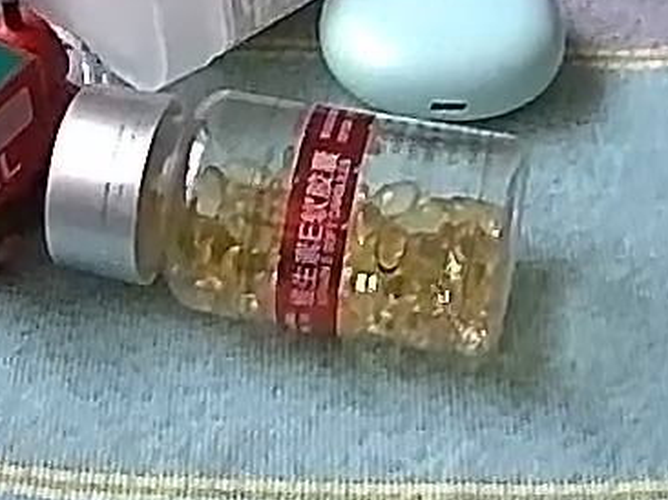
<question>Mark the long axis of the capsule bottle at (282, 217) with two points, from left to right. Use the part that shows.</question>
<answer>(49, 178) and (517, 252)</answer>
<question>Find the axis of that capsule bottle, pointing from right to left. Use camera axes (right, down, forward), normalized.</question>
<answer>(-0.98, -0.16, 0.11)</answer>
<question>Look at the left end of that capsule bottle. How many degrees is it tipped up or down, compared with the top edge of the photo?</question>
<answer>9° up</answer>
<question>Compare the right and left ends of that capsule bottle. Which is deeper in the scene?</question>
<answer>left</answer>
